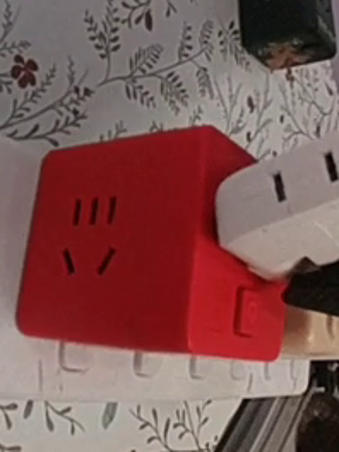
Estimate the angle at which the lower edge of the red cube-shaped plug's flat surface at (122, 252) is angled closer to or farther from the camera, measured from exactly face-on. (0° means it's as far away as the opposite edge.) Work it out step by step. Normal (right, down, forward): [-0.48, -0.25, -0.84]
Result: 15° closer
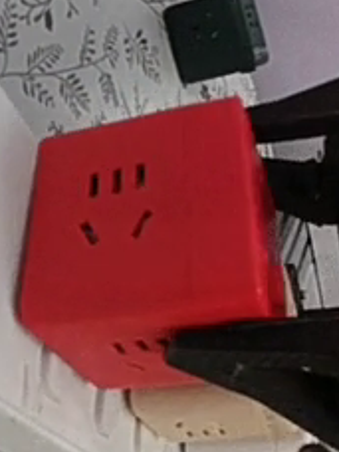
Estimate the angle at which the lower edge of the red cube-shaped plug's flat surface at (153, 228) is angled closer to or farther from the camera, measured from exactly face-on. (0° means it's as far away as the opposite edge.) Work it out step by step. Normal (right, down, forward): [-0.22, -0.44, -0.87]
Result: 27° closer
